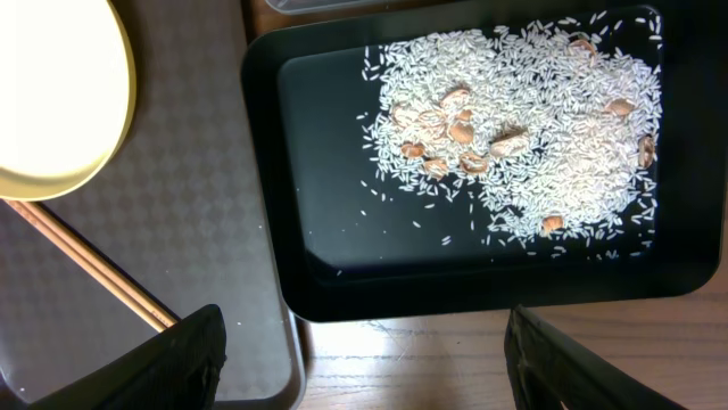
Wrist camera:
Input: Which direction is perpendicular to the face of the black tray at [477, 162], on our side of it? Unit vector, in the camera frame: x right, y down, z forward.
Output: (-0.08, 0.23, -0.97)
